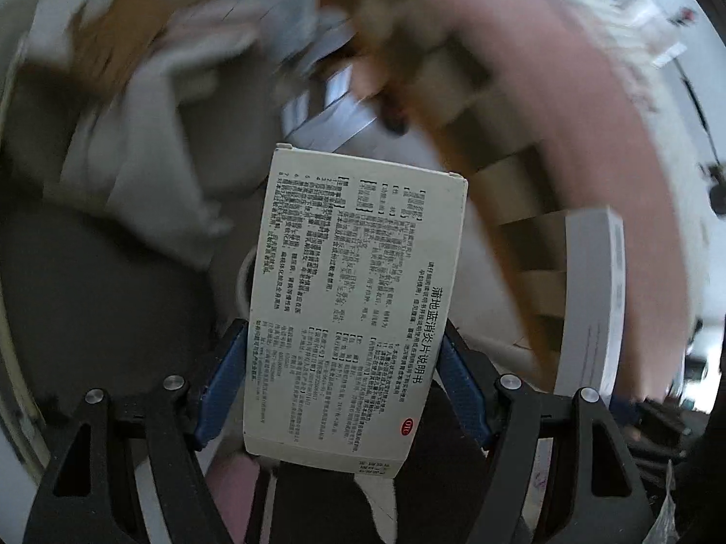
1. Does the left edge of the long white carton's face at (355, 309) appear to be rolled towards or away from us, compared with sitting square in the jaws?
away
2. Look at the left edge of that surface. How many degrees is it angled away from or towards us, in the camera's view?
5 degrees away
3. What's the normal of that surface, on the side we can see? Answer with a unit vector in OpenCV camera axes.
x=-0.06, y=0.06, z=-1.00
